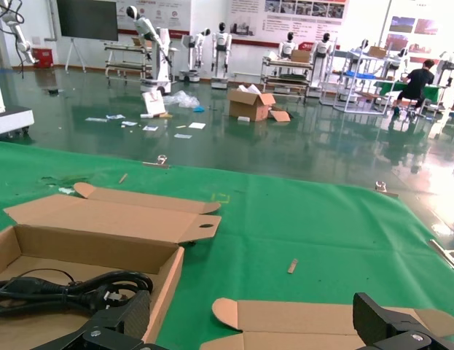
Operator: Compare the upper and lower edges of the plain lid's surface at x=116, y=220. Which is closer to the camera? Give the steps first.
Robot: Normal (right, down, forward): (0.12, -0.99, -0.10)
Result: lower
